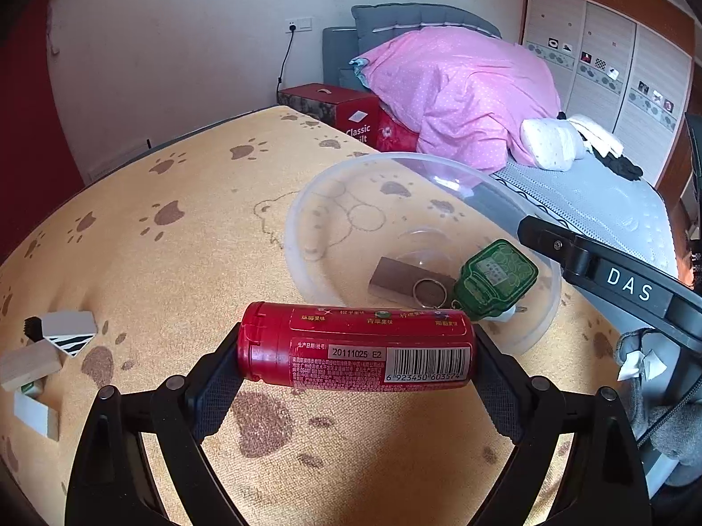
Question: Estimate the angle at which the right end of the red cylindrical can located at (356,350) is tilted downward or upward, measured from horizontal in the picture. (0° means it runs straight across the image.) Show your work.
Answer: Ends: right (475,346); left (237,342)
Result: Downward by 1 deg.

